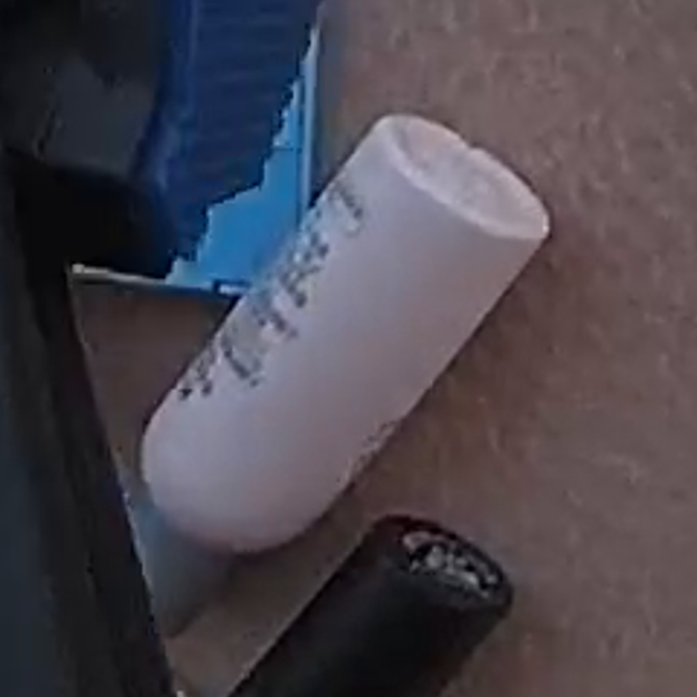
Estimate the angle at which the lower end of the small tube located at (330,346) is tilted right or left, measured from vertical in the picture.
Left by 38°.
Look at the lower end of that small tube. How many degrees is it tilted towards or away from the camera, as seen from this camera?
Away by 26°.
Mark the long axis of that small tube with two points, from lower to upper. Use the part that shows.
(177,535) and (481,150)
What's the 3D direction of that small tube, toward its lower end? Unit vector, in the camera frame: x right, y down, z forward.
x=-0.53, y=0.73, z=0.43
